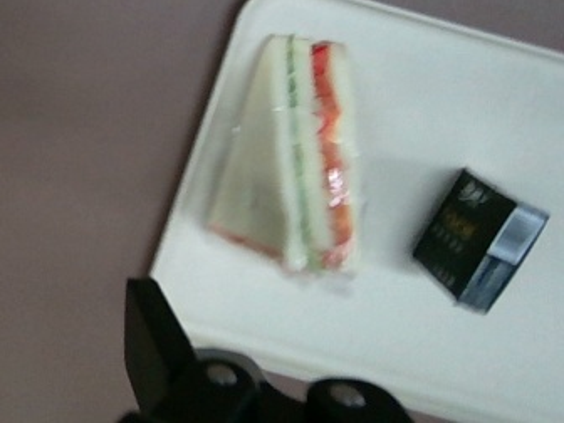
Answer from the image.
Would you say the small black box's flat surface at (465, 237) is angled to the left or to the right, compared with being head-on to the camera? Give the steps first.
Normal (right, down, forward): (-0.81, -0.32, -0.50)
Result: left
